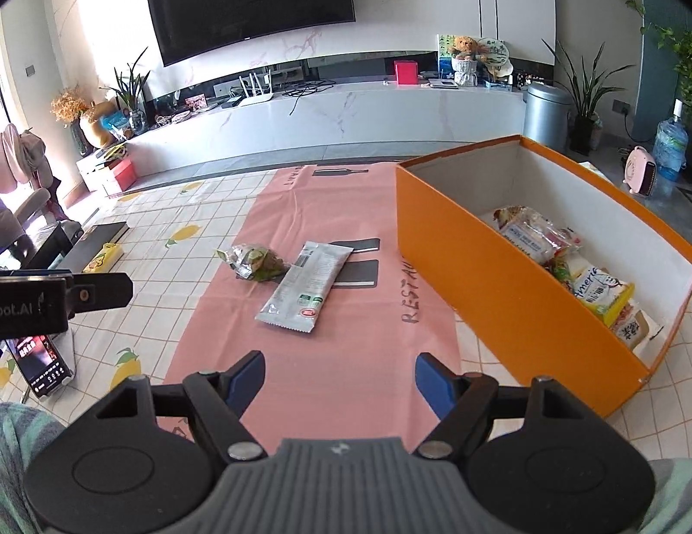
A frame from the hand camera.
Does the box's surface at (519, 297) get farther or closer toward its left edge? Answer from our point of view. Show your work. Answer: Normal (right, down, forward): (-0.89, 0.38, -0.26)
Result: farther
